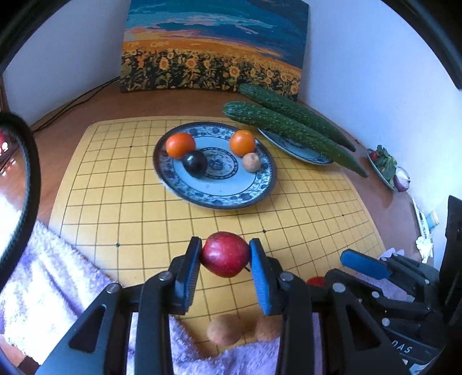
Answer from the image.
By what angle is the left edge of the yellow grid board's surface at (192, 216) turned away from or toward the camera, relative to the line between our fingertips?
12 deg toward the camera
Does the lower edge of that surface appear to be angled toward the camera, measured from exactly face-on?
Yes
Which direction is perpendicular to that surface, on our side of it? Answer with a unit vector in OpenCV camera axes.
(0.25, -0.62, -0.75)
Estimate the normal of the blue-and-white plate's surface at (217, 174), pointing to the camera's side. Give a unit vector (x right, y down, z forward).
(0.25, -0.63, -0.74)
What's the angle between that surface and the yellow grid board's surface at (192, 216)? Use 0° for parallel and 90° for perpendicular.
1 deg
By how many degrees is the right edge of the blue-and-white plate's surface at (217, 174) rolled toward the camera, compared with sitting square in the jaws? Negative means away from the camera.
-12
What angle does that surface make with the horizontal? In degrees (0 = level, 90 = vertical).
1 deg
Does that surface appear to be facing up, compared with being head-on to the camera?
Yes
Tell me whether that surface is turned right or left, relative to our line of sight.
Right
